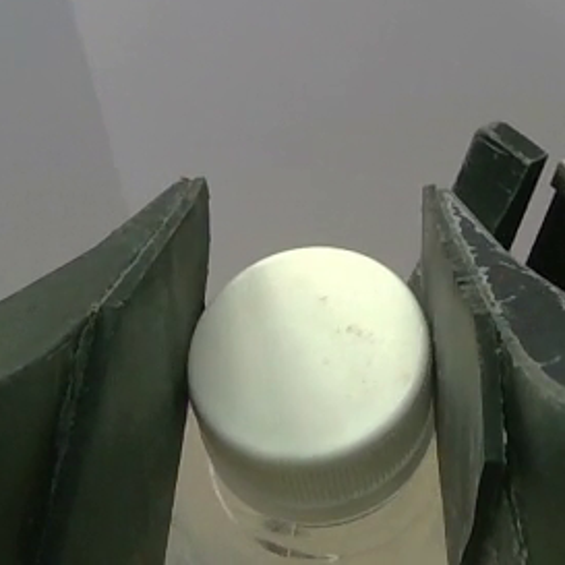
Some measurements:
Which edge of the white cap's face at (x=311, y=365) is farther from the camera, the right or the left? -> left
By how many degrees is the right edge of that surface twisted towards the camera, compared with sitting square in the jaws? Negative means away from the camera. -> 8
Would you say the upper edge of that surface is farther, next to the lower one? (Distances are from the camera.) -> yes
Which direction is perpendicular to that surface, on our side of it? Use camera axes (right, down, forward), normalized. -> [-0.19, -0.50, -0.85]
